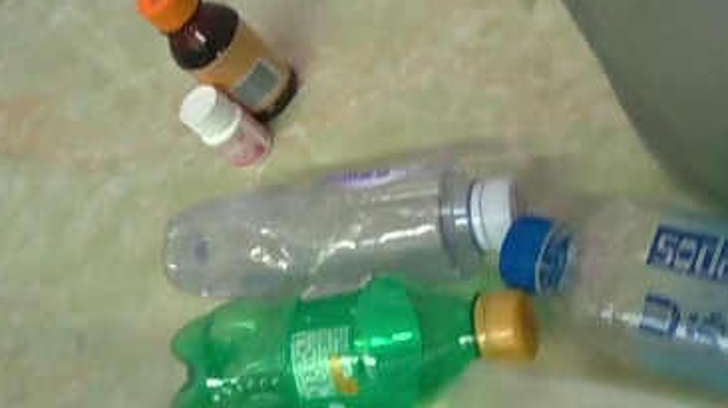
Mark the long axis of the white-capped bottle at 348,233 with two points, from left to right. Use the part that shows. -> 162,256 and 522,212
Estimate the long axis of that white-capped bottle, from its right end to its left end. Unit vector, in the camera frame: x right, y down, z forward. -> (-0.89, 0.12, 0.43)
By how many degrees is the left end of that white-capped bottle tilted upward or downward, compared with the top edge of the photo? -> Downward by 7°
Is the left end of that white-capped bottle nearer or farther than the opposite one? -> Farther
